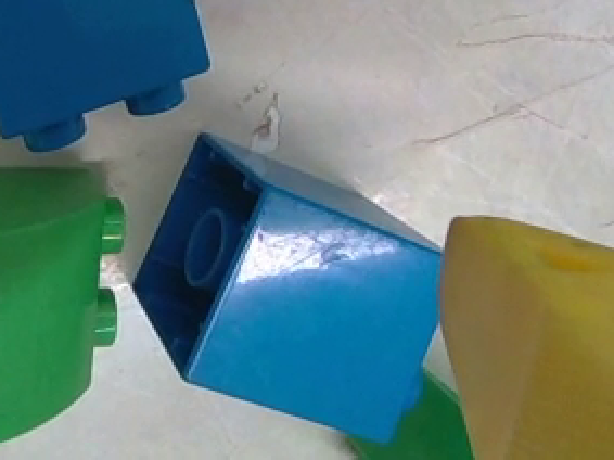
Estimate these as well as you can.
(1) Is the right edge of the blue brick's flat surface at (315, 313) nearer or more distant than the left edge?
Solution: more distant
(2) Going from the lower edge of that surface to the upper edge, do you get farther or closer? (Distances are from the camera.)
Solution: closer
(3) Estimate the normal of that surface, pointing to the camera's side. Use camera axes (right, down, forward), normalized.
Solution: x=0.41, y=0.36, z=-0.84
